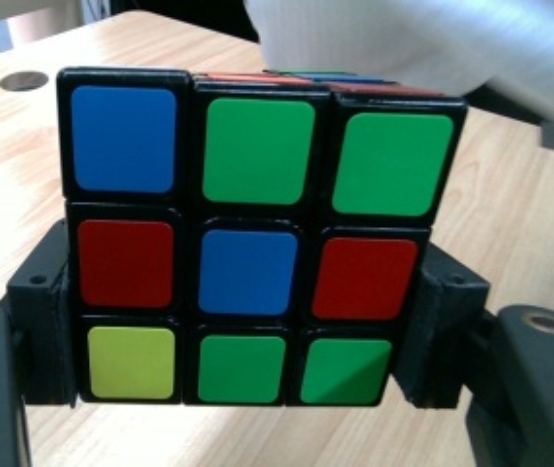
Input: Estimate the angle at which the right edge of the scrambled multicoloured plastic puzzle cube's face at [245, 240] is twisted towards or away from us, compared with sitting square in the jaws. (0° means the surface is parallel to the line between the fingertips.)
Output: 0°
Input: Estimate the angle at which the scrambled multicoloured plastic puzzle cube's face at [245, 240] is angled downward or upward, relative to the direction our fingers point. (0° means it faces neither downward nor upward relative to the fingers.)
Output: down by 1°
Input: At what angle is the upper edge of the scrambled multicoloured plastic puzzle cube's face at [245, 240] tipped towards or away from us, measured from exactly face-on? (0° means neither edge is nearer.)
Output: towards by 20°
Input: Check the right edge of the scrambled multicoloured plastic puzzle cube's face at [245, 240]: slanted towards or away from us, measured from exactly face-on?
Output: away
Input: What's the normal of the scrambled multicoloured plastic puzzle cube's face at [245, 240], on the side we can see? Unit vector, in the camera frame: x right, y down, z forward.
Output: (0.21, 0.32, -0.92)
